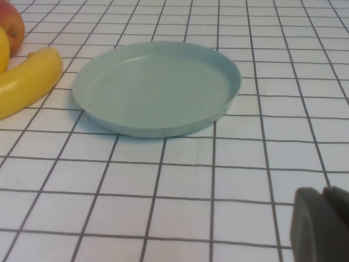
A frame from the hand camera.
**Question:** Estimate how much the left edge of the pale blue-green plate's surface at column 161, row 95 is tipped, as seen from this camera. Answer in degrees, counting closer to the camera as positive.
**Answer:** -6

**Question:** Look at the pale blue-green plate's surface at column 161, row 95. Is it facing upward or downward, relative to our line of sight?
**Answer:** up

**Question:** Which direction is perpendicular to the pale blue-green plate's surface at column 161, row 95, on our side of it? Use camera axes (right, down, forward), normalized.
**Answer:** [-0.03, -0.77, -0.64]

